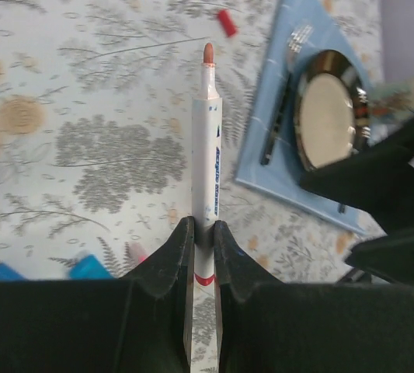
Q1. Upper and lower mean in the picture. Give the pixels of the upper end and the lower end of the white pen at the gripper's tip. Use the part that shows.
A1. <209, 43> and <203, 285>

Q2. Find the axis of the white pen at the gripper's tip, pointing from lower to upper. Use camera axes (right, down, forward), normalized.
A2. (0.02, -0.94, -0.34)

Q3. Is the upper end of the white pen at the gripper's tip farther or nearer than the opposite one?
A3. nearer

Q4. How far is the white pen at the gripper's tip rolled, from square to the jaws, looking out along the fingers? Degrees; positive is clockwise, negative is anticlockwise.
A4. 1

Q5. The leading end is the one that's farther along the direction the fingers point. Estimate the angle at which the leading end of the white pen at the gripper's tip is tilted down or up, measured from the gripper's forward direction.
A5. 60° up

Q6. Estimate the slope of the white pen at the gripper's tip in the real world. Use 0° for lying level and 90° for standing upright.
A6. 14°

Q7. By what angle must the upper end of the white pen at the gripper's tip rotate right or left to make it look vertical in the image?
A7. turn it 1° left

